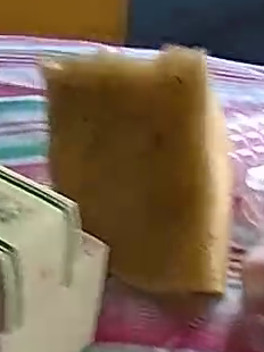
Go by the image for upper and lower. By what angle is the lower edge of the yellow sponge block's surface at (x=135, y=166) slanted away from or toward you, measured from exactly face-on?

toward by 2 degrees

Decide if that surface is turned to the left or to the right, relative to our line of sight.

left

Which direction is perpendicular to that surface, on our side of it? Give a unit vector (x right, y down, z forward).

(-0.16, -0.02, -0.99)

